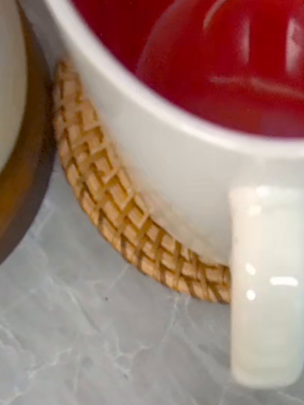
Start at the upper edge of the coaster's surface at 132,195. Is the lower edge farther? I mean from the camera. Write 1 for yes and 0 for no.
0
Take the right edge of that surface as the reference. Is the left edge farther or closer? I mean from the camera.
Farther.
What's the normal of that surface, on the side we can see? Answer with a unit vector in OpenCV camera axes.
(-0.10, -0.33, -0.94)
